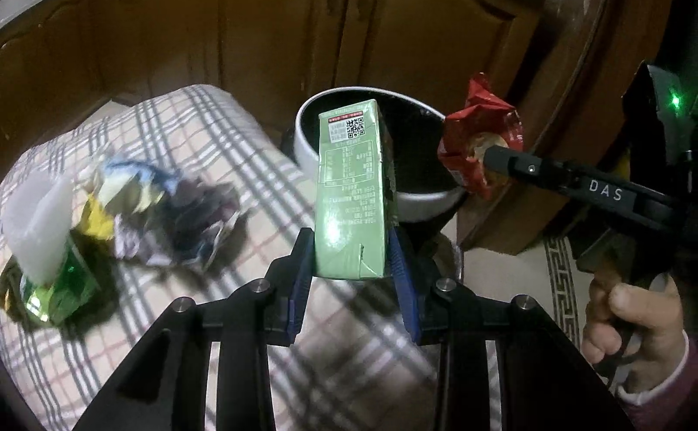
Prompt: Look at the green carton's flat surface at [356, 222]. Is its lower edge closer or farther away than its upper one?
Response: Closer

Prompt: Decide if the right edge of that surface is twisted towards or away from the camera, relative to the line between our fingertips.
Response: Towards

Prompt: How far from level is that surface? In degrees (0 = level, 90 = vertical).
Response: 31°

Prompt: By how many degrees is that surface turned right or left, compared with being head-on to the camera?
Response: Left by 17°

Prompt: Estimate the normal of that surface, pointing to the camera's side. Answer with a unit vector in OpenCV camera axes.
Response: x=-0.31, y=-0.22, z=-0.92

